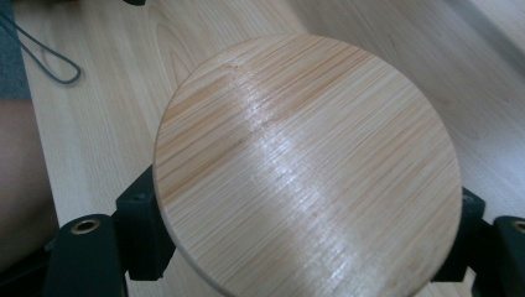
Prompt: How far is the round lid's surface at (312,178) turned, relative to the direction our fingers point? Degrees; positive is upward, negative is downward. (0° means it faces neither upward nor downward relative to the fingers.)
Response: 40

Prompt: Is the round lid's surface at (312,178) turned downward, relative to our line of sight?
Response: No.

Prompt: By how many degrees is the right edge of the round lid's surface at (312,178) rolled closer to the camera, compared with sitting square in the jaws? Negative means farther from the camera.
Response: -3

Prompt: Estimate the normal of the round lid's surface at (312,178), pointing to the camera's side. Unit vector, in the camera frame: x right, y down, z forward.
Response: [0.07, -0.39, -0.92]

